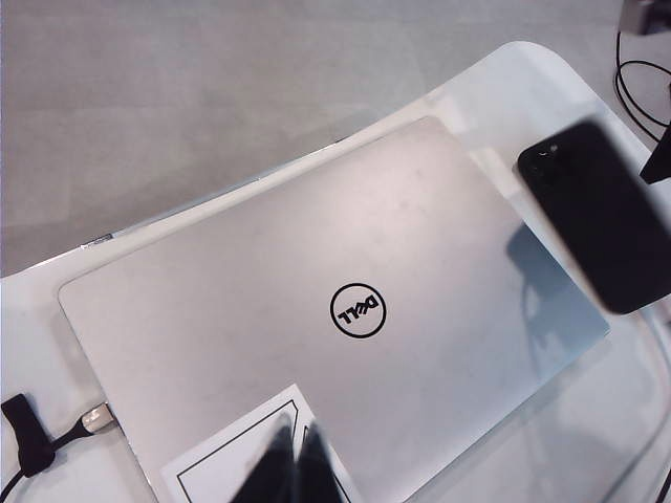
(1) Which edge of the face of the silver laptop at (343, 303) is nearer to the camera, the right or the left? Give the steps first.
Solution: Normal (right, down, forward): x=0.16, y=-0.40, z=-0.90
Result: the left edge
